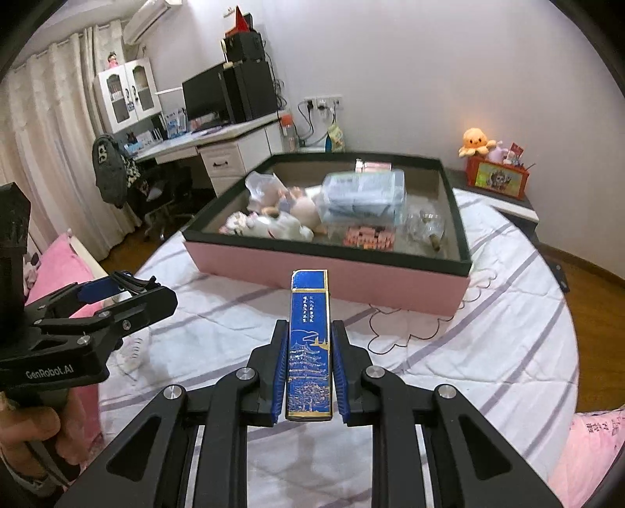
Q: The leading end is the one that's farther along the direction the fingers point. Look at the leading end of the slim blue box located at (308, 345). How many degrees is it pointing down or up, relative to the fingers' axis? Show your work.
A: Ends: upper (308, 270); lower (309, 420)
Axis, lower to upper (right, down, forward): [-0.02, -0.73, 0.69]
Fingers: [-0.02, -0.20, 0.98]
Result: 35° up
